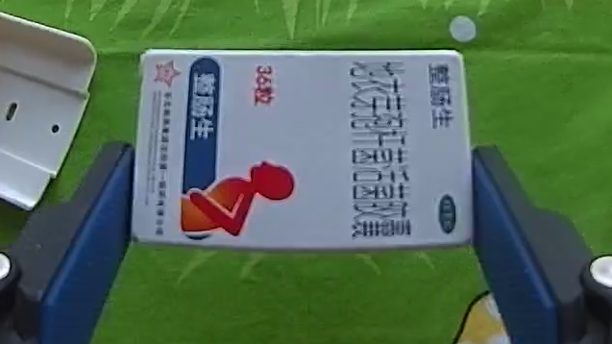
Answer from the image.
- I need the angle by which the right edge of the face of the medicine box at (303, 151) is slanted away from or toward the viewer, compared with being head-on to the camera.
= 0°
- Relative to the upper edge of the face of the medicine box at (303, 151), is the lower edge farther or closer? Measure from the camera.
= Closer
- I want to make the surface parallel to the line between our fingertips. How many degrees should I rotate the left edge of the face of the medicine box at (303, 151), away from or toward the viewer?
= 0°
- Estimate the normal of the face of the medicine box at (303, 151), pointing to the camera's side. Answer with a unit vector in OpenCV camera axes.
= [0.01, -0.16, -0.99]
